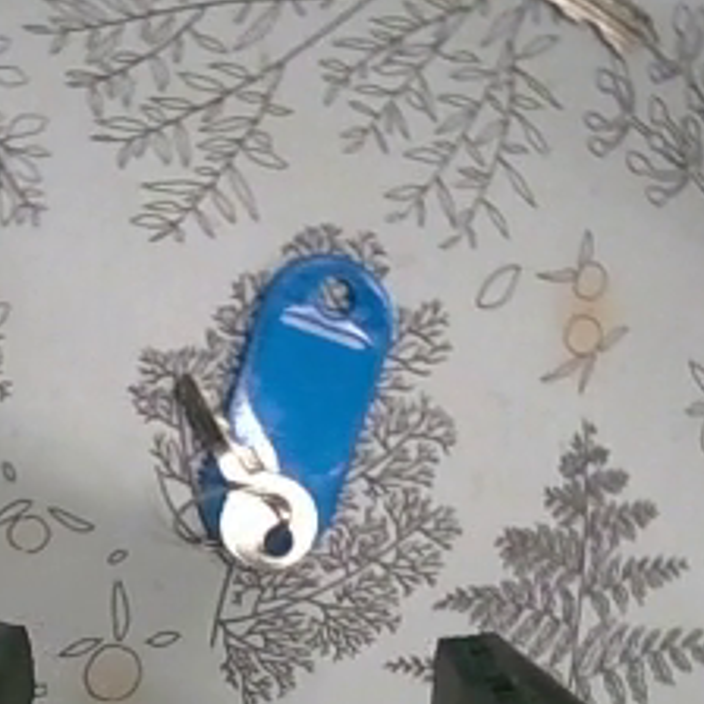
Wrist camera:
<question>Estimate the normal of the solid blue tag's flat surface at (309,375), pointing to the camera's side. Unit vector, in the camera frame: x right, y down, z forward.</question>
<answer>(0.34, -0.02, -0.94)</answer>
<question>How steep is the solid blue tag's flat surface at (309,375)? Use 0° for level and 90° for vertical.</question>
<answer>2 deg</answer>
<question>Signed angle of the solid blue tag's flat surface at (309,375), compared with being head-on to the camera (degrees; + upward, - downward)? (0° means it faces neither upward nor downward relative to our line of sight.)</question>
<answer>0</answer>
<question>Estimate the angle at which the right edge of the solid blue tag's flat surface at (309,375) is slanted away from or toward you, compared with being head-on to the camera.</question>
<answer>away by 18 deg</answer>
